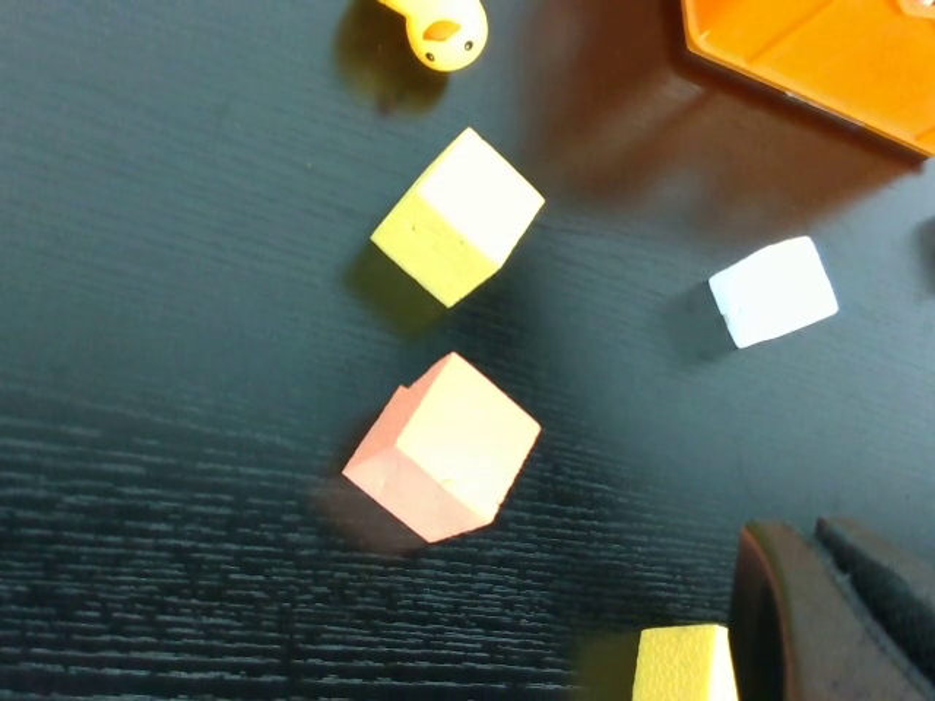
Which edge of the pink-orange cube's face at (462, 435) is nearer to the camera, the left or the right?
the left edge

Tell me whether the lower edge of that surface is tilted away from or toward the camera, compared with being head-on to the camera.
toward the camera

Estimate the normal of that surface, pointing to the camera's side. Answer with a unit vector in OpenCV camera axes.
x=0.44, y=-0.33, z=-0.83

